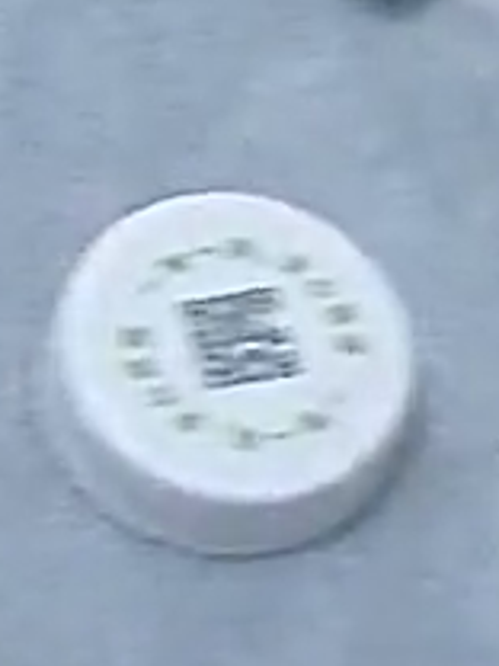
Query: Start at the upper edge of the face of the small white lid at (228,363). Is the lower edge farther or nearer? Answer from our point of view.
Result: nearer
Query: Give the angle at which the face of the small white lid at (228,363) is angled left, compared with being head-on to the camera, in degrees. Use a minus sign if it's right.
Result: -11
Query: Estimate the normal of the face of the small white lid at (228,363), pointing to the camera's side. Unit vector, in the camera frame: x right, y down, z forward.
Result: x=0.18, y=-0.44, z=-0.88
